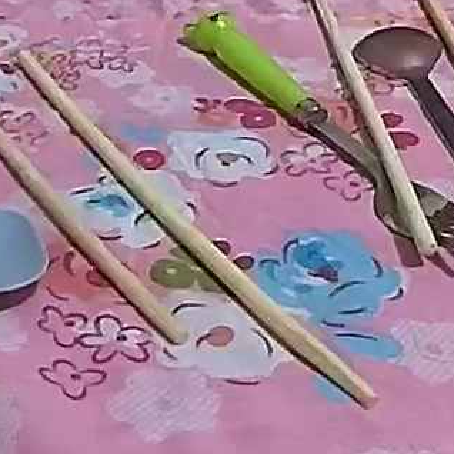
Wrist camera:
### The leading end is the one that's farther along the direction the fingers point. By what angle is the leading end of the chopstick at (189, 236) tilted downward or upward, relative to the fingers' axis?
4° up

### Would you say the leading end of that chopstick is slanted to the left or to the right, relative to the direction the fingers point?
left

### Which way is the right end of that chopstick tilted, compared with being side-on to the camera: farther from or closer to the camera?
closer

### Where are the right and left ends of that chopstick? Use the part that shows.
(370, 406) and (17, 55)

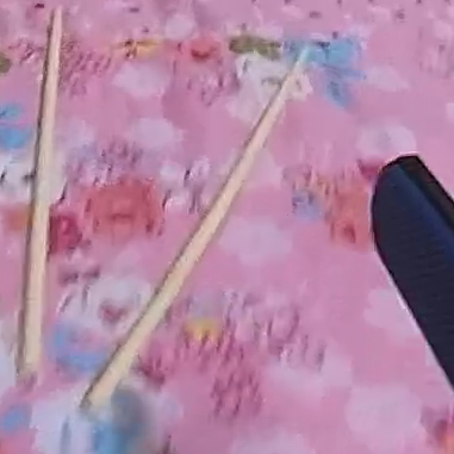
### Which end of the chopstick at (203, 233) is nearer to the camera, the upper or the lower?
lower

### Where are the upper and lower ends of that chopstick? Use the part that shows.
(305, 49) and (89, 408)

